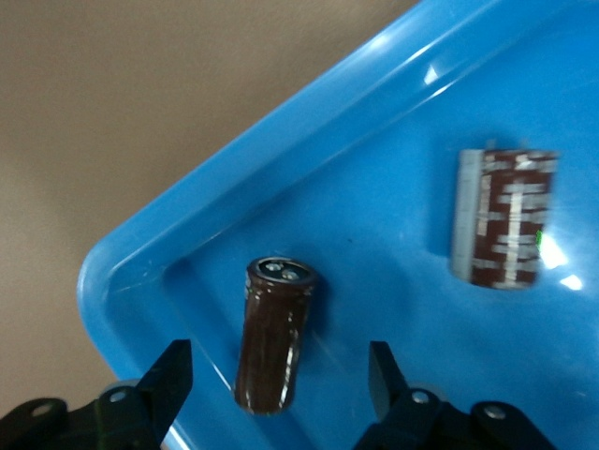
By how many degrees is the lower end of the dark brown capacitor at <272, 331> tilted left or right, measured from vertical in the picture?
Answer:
left by 9 degrees
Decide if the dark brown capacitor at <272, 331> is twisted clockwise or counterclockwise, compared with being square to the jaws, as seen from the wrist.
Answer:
clockwise
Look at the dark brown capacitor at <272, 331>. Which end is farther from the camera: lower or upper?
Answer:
lower
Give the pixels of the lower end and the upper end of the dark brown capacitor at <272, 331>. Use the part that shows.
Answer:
<260, 413> and <283, 257>
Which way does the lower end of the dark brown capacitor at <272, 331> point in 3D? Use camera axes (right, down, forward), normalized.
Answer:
x=-0.15, y=0.97, z=0.20
